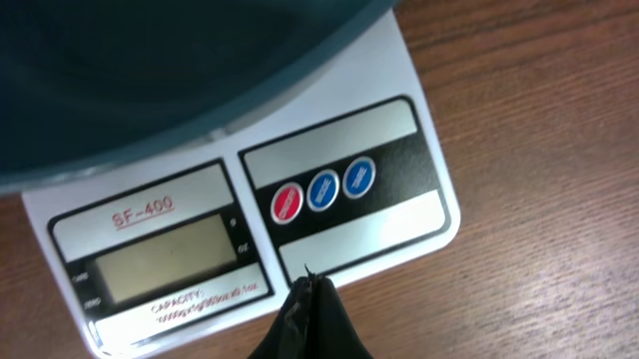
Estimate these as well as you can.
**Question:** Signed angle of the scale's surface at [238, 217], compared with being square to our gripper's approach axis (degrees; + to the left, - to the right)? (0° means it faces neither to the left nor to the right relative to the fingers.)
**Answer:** -4

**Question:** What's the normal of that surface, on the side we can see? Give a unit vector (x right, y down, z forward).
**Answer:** x=0.07, y=0.07, z=-1.00

